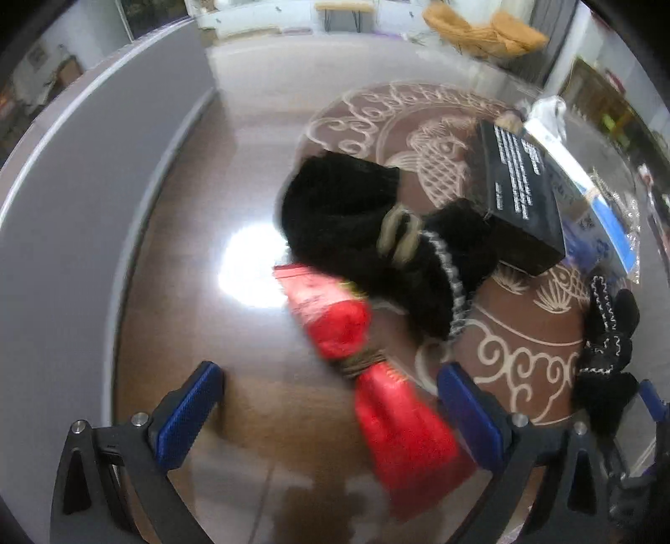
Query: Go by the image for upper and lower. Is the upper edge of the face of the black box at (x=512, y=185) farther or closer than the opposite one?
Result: Farther.
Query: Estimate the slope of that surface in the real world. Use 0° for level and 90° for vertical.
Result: 0 degrees.
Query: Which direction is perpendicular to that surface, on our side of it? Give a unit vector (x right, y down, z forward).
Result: [0.00, -0.37, -0.93]
